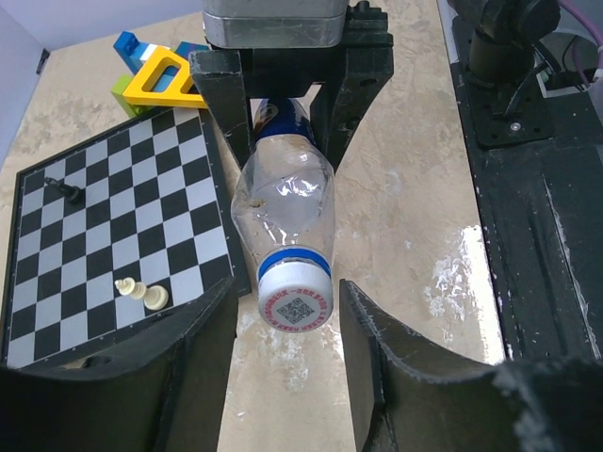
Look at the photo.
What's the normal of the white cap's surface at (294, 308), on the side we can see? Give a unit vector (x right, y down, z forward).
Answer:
[0.01, 0.58, -0.81]
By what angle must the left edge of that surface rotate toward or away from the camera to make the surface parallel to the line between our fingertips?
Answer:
turn it away from the camera by 1 deg
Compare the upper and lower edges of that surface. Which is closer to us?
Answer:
upper
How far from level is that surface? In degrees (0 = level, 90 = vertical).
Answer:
62 deg
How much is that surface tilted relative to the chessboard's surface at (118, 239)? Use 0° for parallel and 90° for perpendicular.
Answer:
62 deg
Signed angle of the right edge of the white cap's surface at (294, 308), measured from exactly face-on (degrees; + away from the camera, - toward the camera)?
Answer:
0
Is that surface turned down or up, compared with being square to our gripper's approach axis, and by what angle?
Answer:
up by 12 deg
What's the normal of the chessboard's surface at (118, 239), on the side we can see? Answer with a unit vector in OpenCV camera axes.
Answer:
[-0.27, -0.40, -0.87]
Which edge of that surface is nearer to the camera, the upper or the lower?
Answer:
lower
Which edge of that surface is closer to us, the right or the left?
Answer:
right
